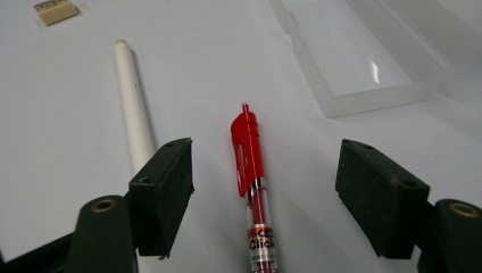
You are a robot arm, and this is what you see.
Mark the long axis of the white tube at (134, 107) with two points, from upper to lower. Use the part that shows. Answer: (120, 40) and (146, 170)
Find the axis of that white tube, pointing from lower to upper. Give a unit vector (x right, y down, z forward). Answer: [-0.37, -0.77, 0.52]
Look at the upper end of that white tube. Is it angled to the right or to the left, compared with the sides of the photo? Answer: left
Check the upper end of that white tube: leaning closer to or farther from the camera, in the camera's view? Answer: farther
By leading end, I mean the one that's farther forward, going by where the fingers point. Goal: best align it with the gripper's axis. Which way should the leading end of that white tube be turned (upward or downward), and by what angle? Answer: turn it 38° down
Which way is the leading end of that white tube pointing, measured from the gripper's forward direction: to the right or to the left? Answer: left
